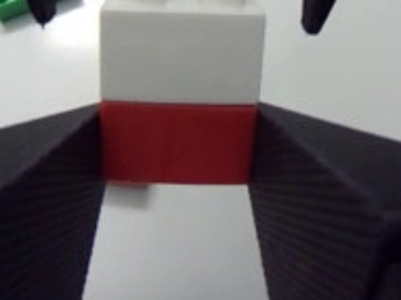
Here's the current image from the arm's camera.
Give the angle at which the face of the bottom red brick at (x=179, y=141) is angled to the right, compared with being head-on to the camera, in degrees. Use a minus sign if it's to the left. 2
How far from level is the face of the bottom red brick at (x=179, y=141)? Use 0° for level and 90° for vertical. 48 deg
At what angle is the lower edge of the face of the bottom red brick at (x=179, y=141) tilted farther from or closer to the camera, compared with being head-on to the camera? farther from the camera by 32 deg
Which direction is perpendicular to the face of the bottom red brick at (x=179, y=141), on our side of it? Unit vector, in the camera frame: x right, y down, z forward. (0.06, 0.54, -0.84)
